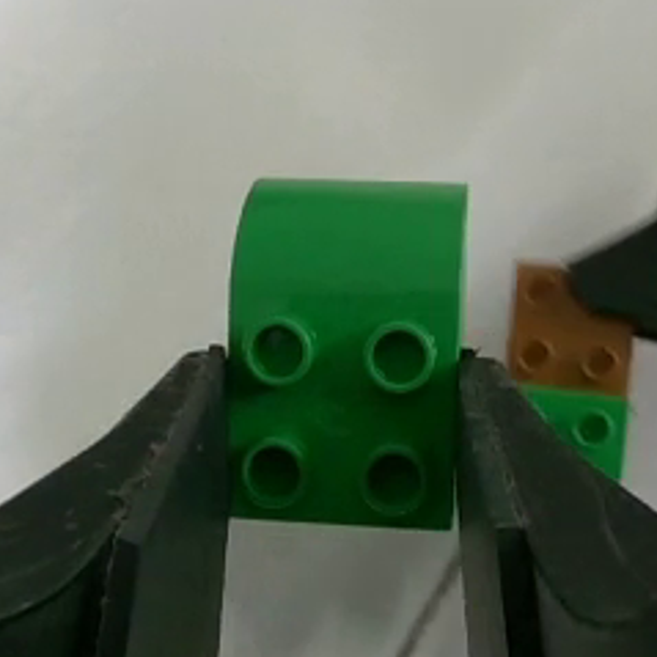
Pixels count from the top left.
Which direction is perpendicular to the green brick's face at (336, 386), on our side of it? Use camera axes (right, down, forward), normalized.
x=-0.16, y=0.03, z=-0.99
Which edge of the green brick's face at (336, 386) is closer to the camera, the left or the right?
the right edge
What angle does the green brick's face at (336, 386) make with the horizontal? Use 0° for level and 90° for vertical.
50 degrees
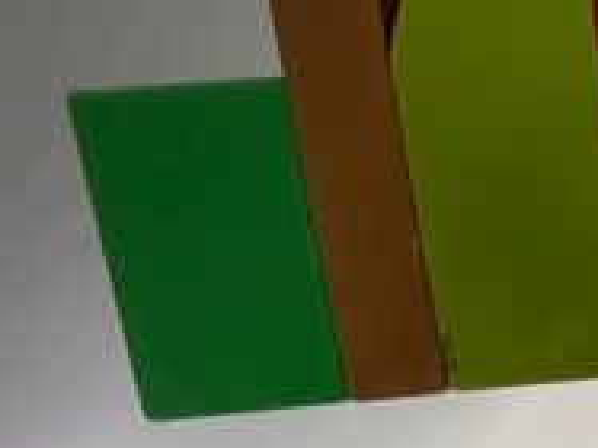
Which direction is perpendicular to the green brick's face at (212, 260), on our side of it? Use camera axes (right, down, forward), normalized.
x=-0.42, y=0.16, z=-0.89
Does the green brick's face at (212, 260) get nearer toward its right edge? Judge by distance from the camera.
yes
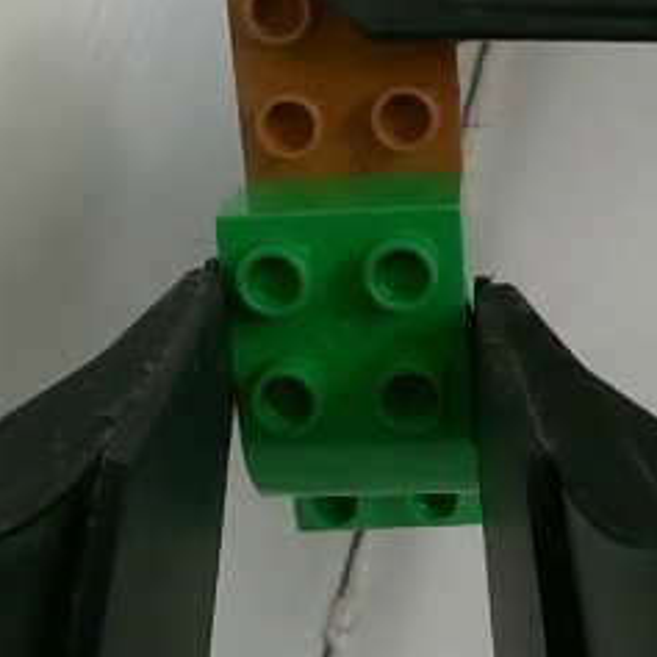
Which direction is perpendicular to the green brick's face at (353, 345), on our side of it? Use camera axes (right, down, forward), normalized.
x=-0.11, y=0.30, z=-0.95
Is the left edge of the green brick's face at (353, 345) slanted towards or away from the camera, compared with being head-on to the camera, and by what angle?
6 degrees away from the camera
